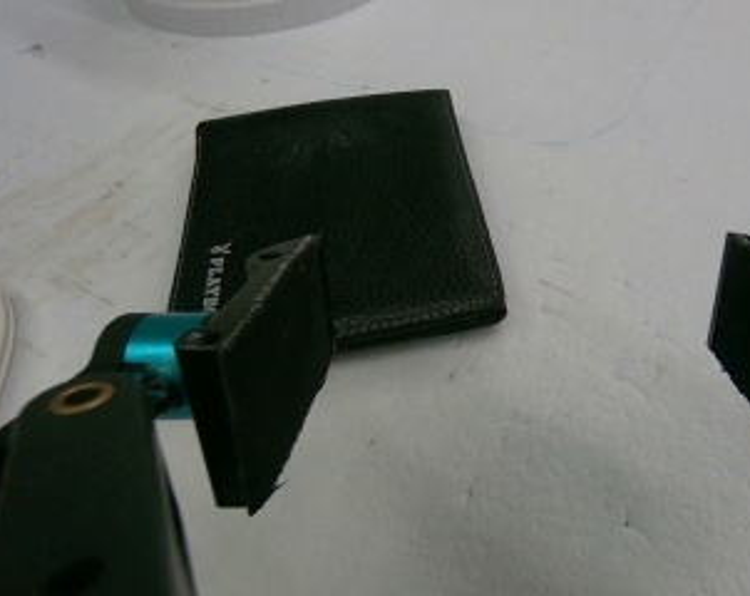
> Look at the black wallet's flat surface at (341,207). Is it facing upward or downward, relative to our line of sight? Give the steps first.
Normal (right, down, forward): [-0.19, -0.58, -0.80]
Result: Up
